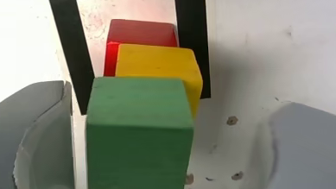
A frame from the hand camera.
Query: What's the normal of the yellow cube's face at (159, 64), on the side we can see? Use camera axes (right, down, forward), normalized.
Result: (0.13, -0.85, -0.52)
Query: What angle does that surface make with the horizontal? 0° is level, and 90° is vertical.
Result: 87 degrees
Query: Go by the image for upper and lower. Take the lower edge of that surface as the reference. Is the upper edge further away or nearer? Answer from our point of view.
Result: Further away
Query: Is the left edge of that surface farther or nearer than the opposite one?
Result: Nearer
